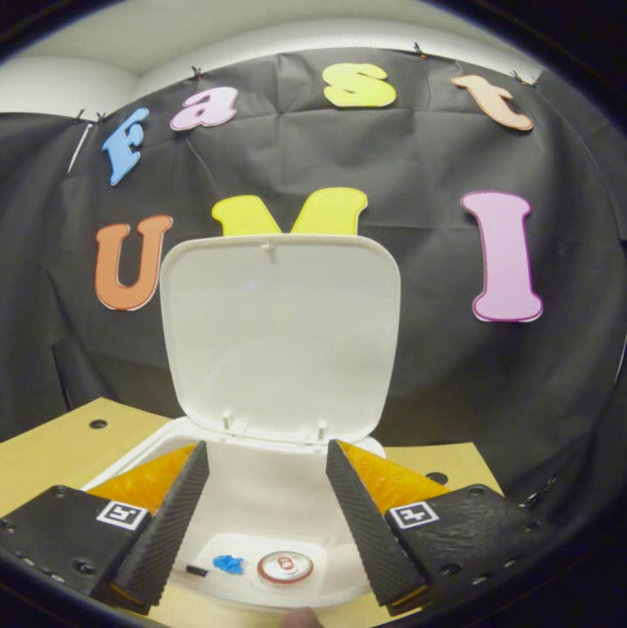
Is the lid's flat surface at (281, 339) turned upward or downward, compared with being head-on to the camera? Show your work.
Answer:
Normal (right, down, forward): [-0.10, 0.20, -0.97]
Result: Down.
